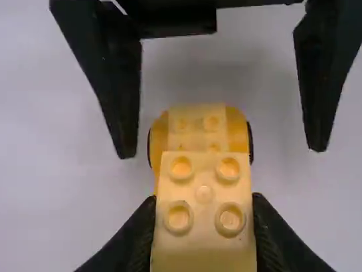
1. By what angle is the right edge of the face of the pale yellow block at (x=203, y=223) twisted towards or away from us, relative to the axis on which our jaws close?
1 deg towards.
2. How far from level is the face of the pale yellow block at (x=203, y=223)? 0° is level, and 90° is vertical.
2 deg.
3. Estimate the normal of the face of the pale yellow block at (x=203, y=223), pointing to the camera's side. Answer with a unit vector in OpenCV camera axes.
x=-0.11, y=-0.43, z=-0.89
